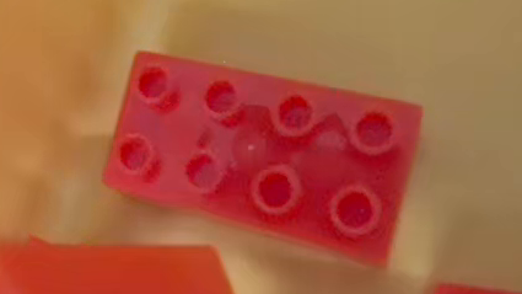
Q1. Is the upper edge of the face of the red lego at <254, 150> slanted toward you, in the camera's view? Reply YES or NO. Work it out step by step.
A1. Normal (right, down, forward): [-0.12, -0.15, -0.98]
Result: NO

